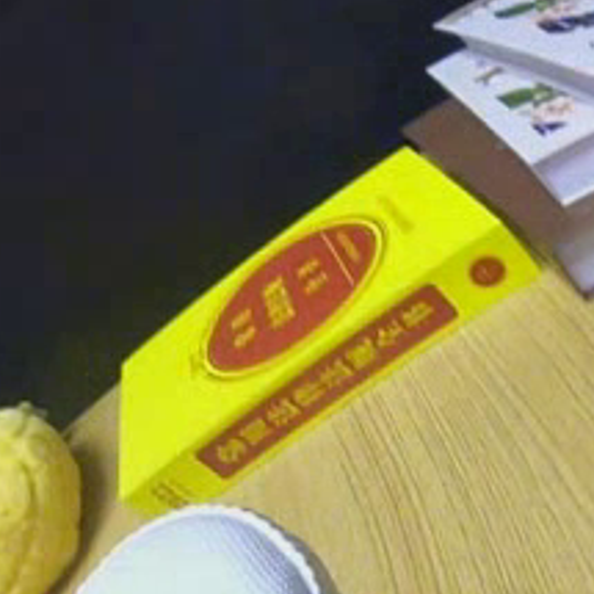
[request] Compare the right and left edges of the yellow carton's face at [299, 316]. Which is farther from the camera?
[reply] Left.
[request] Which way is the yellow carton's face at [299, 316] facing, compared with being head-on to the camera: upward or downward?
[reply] Up.
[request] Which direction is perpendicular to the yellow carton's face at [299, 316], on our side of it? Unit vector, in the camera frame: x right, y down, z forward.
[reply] x=-0.66, y=-0.65, z=-0.38
